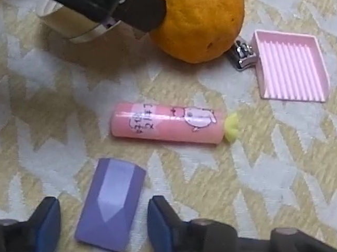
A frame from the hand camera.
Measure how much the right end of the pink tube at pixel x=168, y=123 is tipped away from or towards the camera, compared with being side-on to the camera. Away from the camera by 3°.
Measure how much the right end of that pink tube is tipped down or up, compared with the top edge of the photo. Down by 4°.
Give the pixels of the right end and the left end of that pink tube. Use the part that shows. x=225, y=127 and x=110, y=120
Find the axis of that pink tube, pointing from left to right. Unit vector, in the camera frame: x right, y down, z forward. (1.00, 0.07, 0.05)
